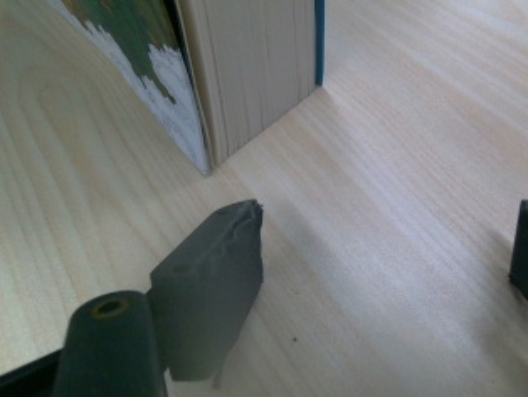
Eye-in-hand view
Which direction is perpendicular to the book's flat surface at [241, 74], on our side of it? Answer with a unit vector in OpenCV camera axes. (0.64, 0.56, -0.53)
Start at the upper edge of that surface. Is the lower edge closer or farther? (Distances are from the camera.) Farther.
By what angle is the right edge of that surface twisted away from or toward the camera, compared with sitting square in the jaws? 49 degrees away from the camera.
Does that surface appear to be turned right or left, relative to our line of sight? Right.
